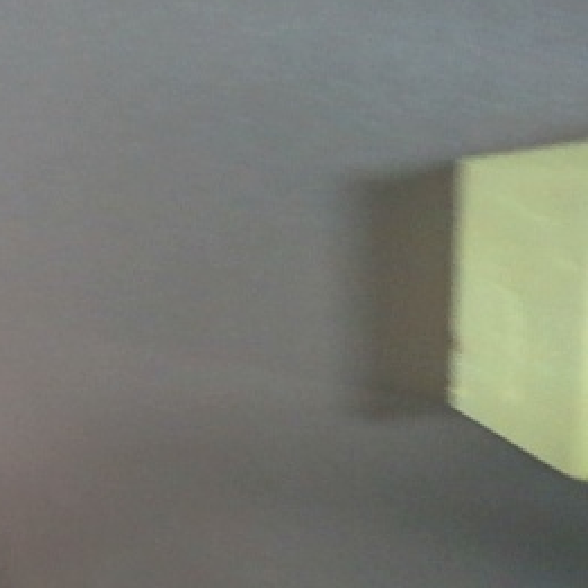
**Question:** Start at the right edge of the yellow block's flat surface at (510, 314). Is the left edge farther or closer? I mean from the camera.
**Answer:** Farther

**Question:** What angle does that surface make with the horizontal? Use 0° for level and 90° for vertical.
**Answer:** 90°

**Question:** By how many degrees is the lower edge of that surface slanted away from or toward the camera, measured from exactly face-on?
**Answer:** Away by 6°

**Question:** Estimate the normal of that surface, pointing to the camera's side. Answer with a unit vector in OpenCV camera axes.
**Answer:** x=-0.97, y=0.06, z=-0.24

